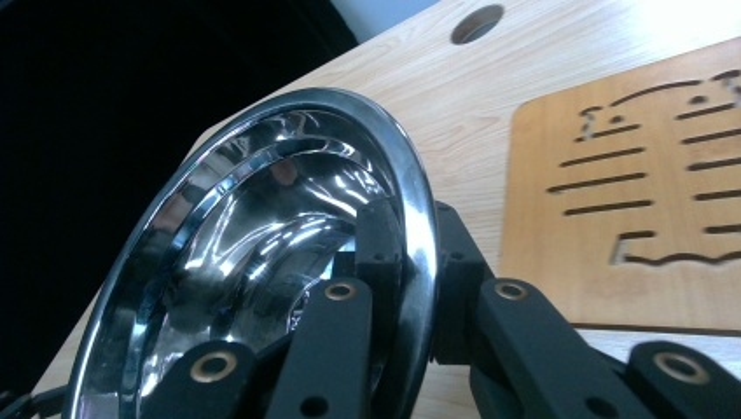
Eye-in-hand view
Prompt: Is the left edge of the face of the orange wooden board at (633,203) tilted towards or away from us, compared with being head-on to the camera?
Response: away

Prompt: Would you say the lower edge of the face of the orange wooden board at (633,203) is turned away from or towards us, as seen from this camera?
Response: towards

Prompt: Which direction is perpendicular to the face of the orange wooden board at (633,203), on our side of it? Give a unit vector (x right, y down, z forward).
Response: x=-0.58, y=-0.55, z=-0.60

